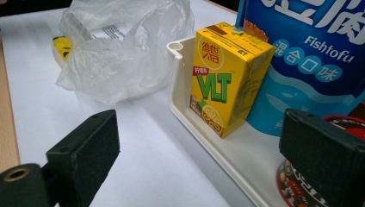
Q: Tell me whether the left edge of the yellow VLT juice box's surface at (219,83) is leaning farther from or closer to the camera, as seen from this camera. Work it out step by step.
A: Normal (right, down, forward): [-0.78, 0.42, -0.47]
Result: farther from the camera
